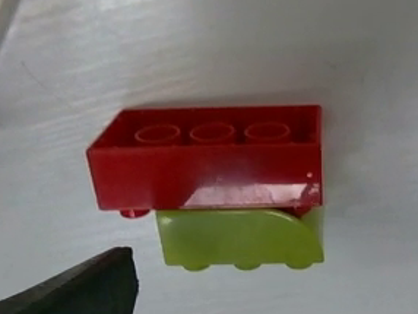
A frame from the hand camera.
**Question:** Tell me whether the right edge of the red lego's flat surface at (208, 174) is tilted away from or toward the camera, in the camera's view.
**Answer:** toward

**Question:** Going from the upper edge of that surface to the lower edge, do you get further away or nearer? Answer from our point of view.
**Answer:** further away

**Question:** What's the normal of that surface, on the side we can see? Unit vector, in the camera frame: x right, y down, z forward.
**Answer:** x=-0.17, y=0.38, z=-0.91

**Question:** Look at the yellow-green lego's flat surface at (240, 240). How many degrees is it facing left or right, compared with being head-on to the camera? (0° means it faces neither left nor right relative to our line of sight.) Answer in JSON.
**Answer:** {"direction": "left", "degrees": 7}

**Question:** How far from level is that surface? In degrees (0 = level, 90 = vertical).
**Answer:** 1°

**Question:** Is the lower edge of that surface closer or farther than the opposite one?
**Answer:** farther

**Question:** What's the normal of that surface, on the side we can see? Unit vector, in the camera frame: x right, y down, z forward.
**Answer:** x=-0.16, y=0.41, z=-0.90

